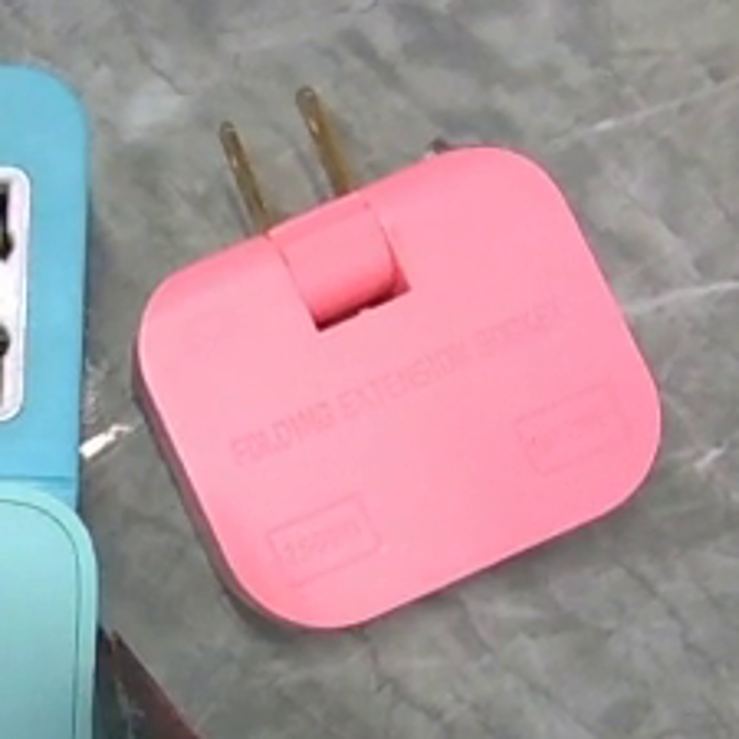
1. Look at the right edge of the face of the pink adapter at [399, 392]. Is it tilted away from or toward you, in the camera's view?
Away from me.
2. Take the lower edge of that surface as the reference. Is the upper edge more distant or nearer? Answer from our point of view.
More distant.
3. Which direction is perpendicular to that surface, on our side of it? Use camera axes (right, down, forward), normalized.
[0.22, -0.18, -0.96]
